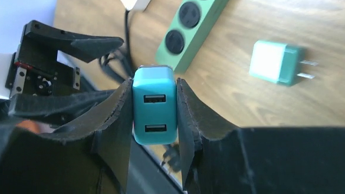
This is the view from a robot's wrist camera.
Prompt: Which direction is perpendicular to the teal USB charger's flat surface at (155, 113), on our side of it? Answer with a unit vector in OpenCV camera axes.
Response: (0.02, 0.39, -0.92)

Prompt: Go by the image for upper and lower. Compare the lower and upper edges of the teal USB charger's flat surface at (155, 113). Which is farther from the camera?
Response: Lower

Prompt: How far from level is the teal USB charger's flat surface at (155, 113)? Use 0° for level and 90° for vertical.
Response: 45°

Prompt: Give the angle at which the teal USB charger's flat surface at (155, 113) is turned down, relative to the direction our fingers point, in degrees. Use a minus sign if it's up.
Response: -37

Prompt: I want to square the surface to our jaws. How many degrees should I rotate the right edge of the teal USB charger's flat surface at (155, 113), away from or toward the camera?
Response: 0°

